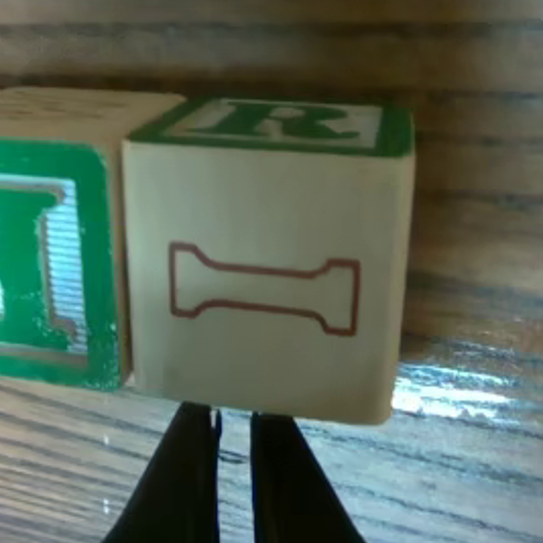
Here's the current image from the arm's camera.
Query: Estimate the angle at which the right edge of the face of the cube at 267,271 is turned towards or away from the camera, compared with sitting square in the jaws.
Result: towards by 8 deg
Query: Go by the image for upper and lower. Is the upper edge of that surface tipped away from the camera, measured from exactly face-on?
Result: nope
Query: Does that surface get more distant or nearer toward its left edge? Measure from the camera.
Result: more distant
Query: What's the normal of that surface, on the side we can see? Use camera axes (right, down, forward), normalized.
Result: x=-0.13, y=0.40, z=-0.91
